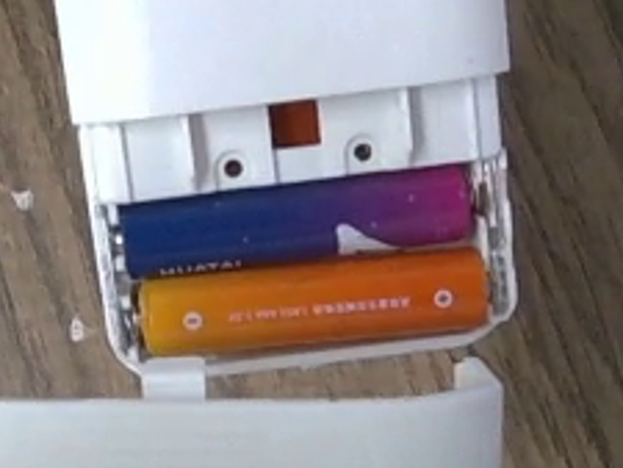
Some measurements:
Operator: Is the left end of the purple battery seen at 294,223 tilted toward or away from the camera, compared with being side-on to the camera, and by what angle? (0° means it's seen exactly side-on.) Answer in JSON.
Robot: {"direction": "toward", "degrees": 3}
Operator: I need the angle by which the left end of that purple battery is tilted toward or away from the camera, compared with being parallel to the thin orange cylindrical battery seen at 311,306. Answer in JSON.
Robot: {"direction": "toward", "degrees": 3}
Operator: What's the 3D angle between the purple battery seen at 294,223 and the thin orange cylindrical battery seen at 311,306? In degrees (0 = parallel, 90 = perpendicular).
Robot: 3 degrees
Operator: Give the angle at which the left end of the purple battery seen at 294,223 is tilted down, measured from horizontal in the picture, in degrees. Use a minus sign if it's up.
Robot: 8
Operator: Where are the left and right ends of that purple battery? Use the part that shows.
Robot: 121,248 and 472,198
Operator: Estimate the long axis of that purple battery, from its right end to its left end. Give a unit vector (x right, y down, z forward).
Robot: [-0.99, 0.14, -0.07]
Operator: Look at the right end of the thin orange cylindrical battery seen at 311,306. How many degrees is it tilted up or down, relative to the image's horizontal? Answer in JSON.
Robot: {"direction": "up", "degrees": 6}
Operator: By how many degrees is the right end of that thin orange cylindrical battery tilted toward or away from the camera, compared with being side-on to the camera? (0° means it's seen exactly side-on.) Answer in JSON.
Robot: {"direction": "away", "degrees": 1}
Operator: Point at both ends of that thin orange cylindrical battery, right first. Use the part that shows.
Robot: 487,287 and 139,325
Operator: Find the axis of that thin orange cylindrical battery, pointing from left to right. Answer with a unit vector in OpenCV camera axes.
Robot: [0.99, -0.11, 0.02]
